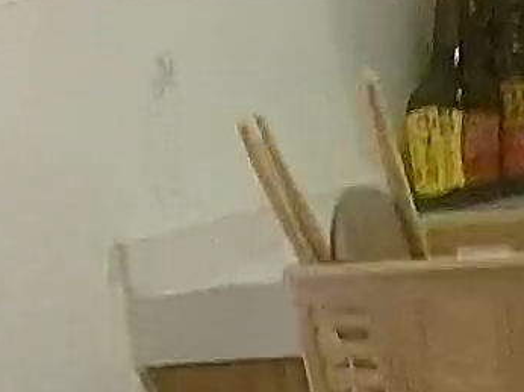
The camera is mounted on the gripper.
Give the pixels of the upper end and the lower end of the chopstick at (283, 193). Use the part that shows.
(247, 120) and (321, 267)
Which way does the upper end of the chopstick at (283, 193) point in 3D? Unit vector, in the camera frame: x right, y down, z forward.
x=-0.50, y=-0.84, z=-0.23
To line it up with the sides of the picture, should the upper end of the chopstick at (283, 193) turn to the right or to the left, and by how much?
Turn it 27° to the right
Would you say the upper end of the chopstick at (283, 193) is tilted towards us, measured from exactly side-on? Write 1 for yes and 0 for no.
1
